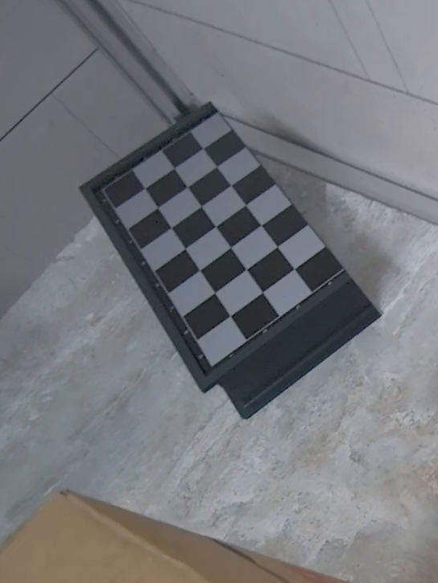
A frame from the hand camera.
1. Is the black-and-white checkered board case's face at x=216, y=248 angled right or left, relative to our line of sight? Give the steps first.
Normal (right, down, forward): (-0.60, -0.58, -0.55)
Result: Left.
